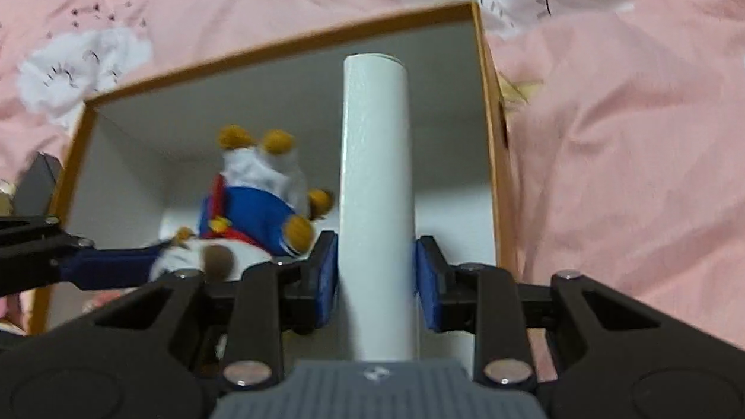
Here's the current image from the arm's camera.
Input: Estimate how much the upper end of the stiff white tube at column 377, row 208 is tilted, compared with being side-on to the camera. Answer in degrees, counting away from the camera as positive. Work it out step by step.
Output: Ends: upper column 381, row 54; lower column 373, row 361
Axis, lower to upper (right, down, forward): x=0.03, y=-0.94, z=0.35
Result: 24
